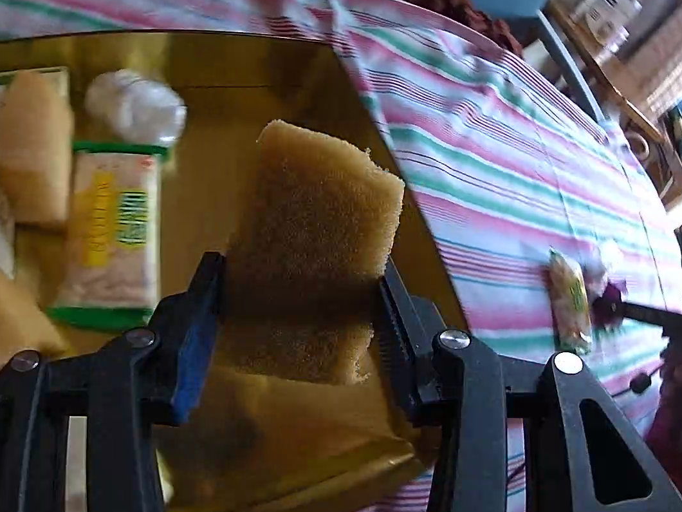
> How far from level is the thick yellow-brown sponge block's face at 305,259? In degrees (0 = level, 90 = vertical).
38 degrees
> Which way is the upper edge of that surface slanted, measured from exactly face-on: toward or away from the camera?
toward the camera
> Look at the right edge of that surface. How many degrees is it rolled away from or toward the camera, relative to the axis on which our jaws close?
0 degrees
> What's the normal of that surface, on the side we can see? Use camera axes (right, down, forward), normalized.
(0.13, 0.18, -0.98)
